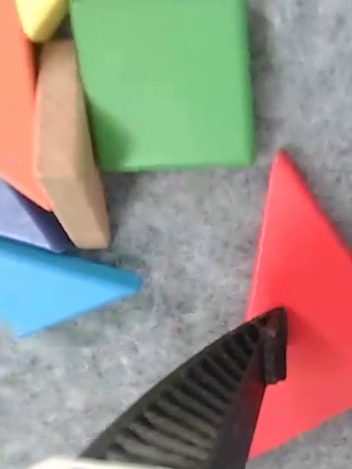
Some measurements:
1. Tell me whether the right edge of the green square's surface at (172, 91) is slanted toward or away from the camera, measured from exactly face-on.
toward the camera
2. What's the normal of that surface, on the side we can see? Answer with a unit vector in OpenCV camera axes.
[-0.23, 0.35, -0.91]
